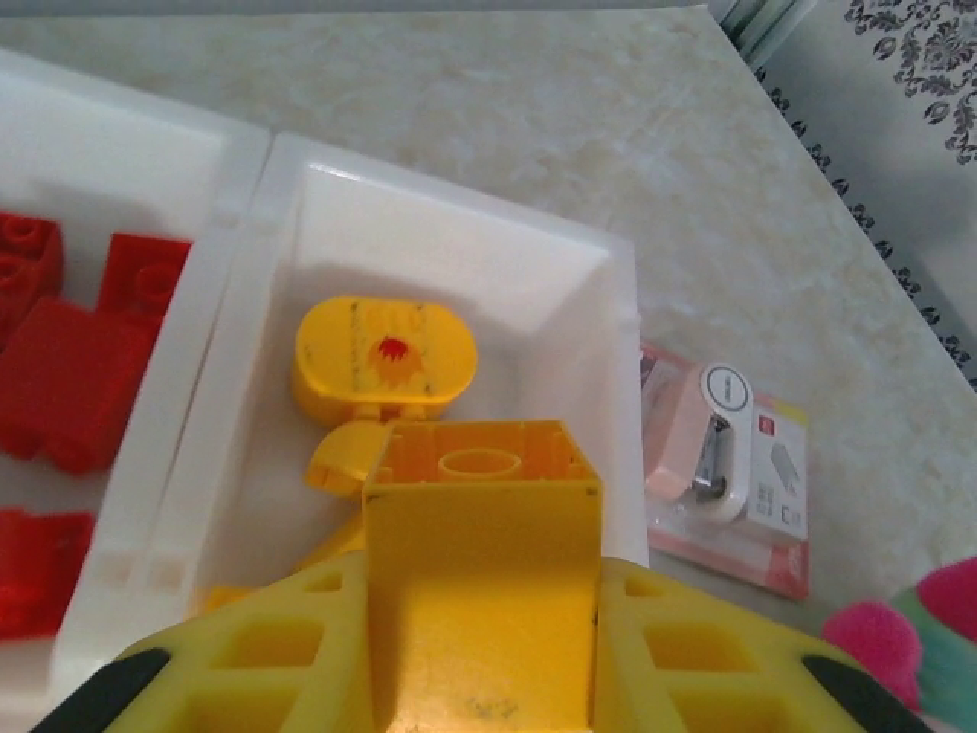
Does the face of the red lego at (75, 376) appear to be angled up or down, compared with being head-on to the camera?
up

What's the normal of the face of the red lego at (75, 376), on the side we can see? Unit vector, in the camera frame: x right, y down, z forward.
x=0.34, y=-0.40, z=-0.85

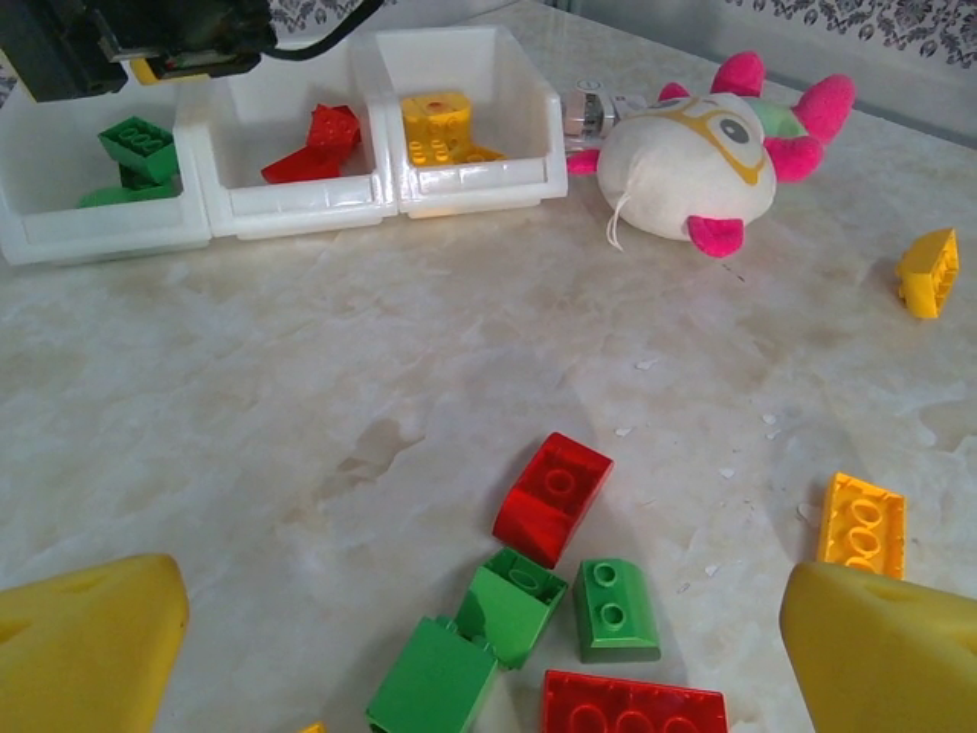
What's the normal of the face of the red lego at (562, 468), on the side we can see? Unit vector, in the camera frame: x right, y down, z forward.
x=0.07, y=-0.71, z=-0.70

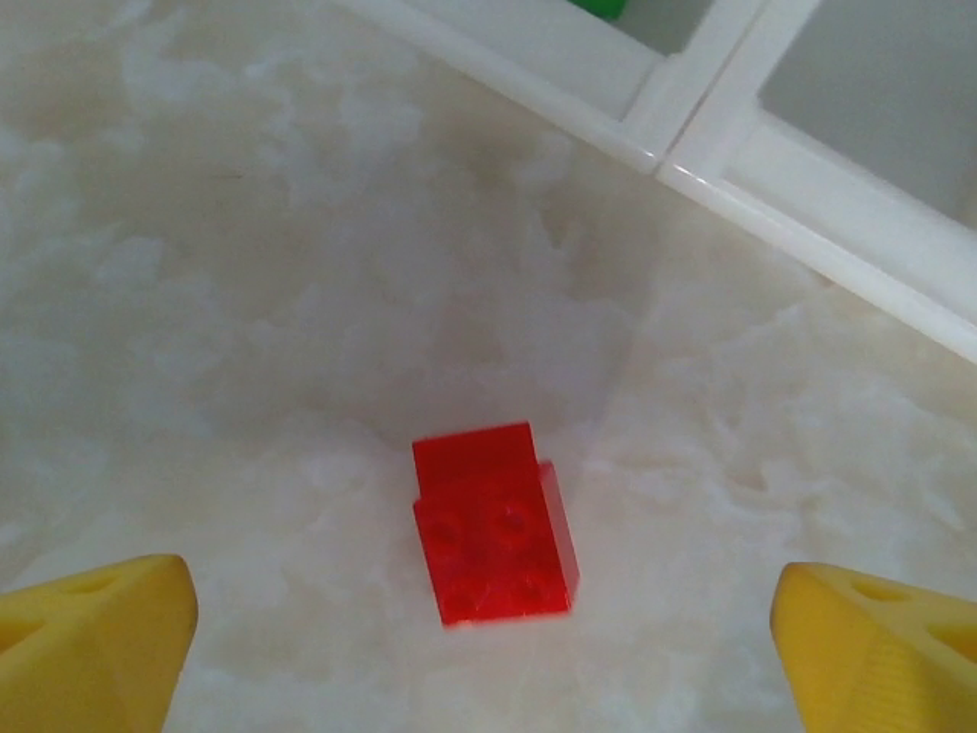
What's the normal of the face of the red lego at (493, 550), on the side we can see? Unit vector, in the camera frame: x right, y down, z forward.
x=-0.19, y=-0.01, z=-0.98

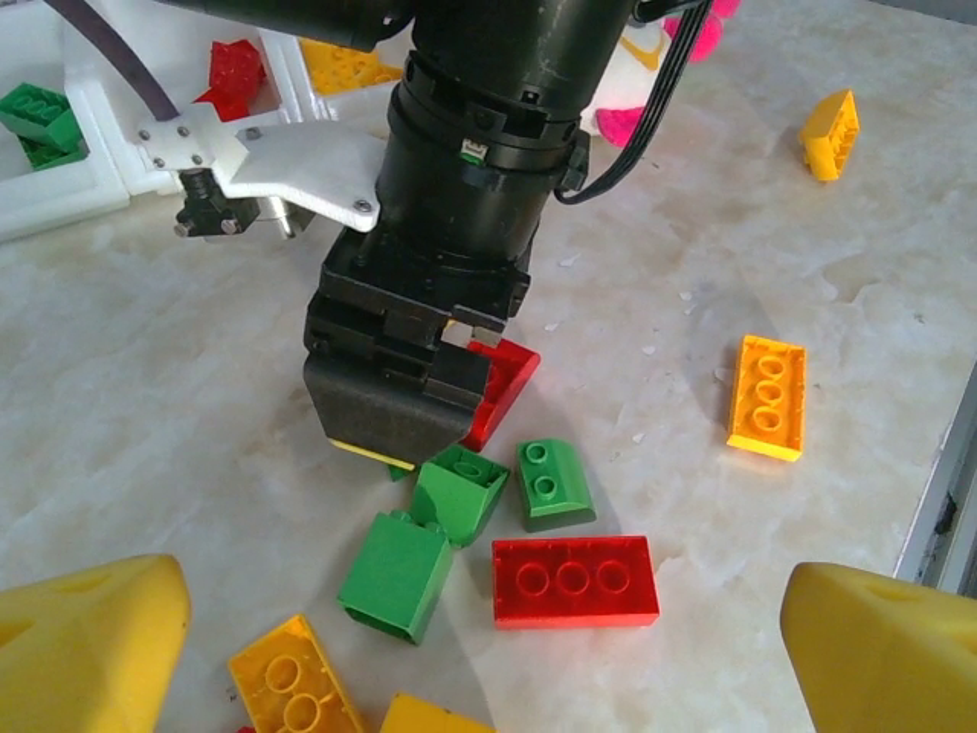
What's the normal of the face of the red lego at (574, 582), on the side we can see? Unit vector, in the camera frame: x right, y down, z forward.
x=-0.06, y=-0.57, z=-0.82

